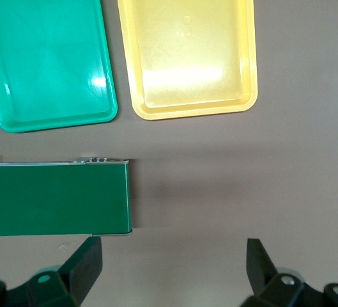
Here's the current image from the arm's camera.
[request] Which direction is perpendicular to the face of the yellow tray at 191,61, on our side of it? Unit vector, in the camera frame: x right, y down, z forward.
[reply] x=-0.05, y=0.19, z=-0.98
